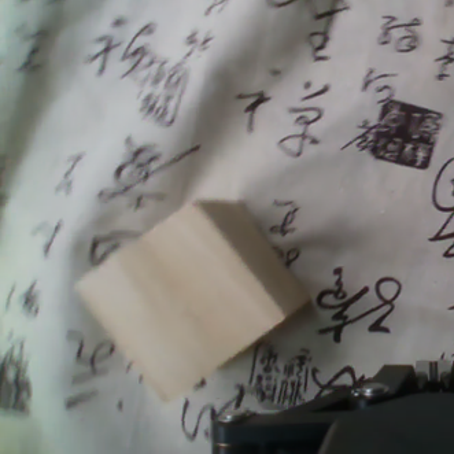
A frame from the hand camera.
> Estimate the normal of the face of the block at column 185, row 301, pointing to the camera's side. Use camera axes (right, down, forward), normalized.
x=-0.30, y=0.02, z=-0.95
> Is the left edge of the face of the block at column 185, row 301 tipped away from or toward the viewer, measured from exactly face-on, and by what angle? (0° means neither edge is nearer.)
21 degrees away
